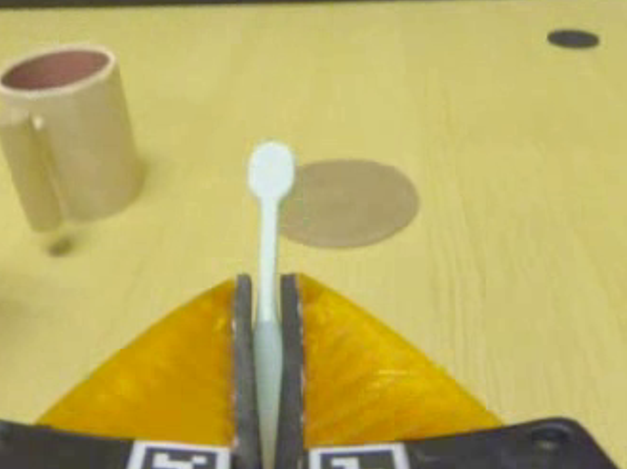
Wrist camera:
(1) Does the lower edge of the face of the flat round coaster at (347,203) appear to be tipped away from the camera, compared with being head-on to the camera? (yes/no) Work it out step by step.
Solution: Normal (right, down, forward): [-0.05, -0.72, -0.69]
Result: no
